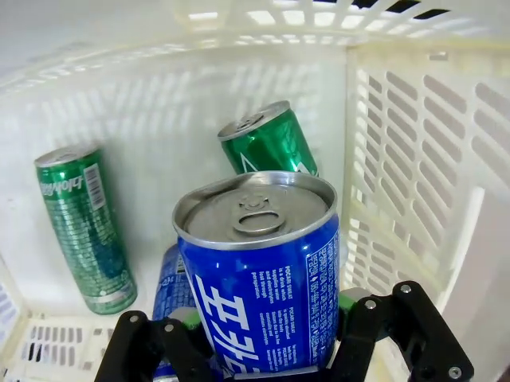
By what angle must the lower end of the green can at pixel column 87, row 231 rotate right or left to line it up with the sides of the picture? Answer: turn it left by 18 degrees
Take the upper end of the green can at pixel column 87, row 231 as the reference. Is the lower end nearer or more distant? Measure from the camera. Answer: more distant
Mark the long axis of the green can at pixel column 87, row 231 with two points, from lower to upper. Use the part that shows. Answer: column 118, row 312 and column 65, row 147
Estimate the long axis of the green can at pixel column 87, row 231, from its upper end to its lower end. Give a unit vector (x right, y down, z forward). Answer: [0.04, 0.92, 0.38]
